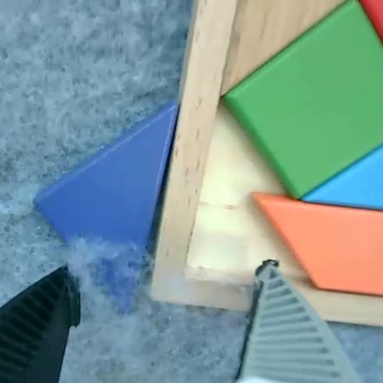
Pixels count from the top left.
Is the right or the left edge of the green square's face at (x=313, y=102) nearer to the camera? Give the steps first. Normal (right, down, forward): (0.17, 0.29, -0.94)
Result: the left edge
